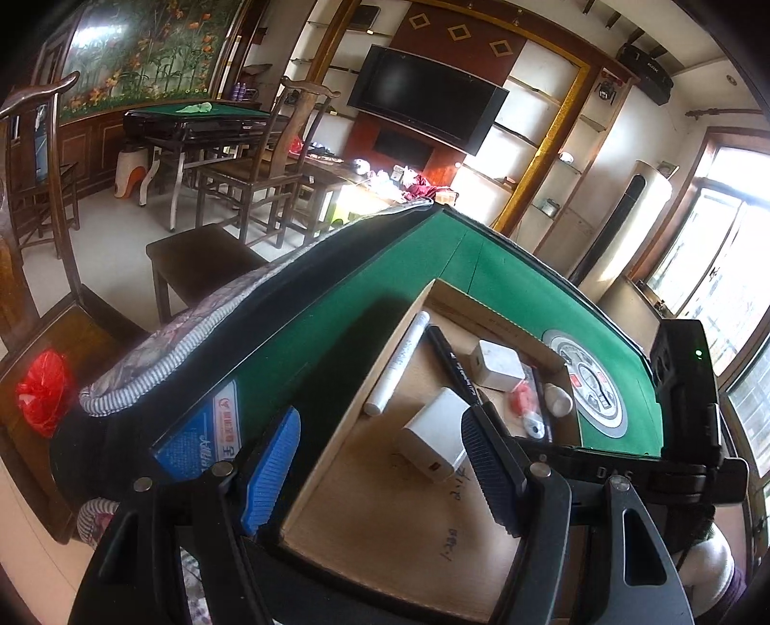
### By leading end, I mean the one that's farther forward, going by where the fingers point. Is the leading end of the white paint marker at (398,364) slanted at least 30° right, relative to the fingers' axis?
No.

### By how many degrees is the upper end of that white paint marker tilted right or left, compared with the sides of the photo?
28° right.

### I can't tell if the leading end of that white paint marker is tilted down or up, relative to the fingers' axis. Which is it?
Up.

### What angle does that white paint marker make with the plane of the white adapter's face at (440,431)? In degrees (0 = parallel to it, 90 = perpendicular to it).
2°.

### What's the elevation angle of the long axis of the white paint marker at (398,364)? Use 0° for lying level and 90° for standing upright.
0°.

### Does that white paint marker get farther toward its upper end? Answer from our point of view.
Yes.

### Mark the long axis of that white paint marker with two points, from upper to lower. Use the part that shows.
(425,311) and (370,416)

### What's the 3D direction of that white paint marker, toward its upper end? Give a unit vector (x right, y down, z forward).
(0.34, -0.45, 0.82)

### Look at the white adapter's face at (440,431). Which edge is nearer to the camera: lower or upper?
The lower edge.

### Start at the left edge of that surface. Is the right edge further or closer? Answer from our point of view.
Further.

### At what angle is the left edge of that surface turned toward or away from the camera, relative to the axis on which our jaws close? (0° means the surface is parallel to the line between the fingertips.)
19° toward the camera.

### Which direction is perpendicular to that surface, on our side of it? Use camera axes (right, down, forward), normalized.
(0.35, -0.73, -0.59)

